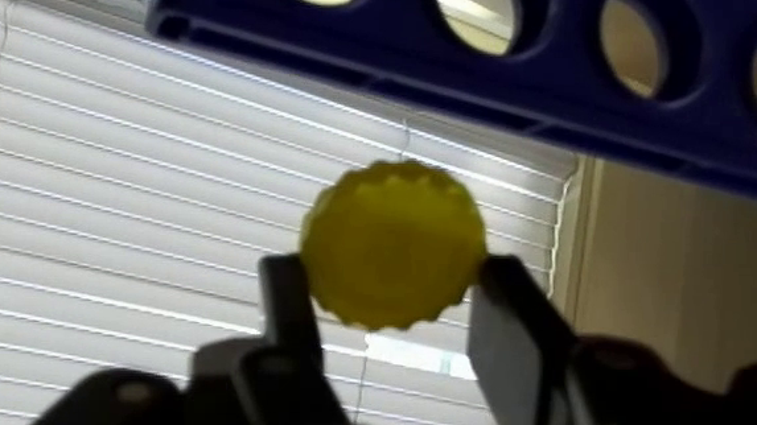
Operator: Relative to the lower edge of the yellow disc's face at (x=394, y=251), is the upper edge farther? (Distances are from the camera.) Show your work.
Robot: Normal (right, down, forward): x=0.18, y=0.14, z=-0.97
Result: no
